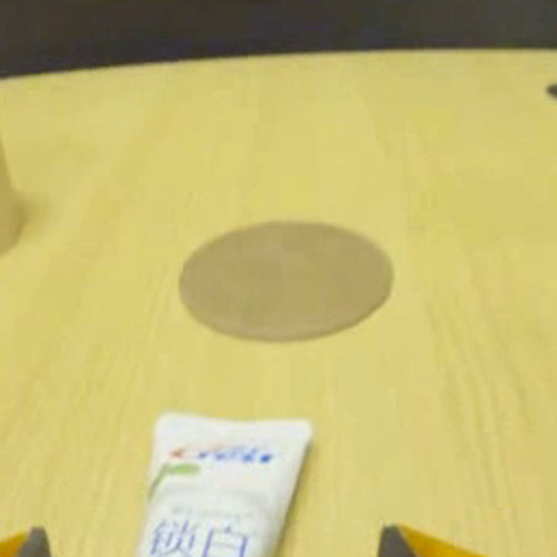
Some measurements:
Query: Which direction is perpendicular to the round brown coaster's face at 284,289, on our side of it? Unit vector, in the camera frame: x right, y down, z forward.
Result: x=-0.06, y=-0.81, z=-0.58
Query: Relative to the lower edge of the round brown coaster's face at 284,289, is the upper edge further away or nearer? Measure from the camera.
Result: Further away.
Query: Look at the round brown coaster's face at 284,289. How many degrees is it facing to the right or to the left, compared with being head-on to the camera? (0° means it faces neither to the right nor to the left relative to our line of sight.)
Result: 5° to the left.
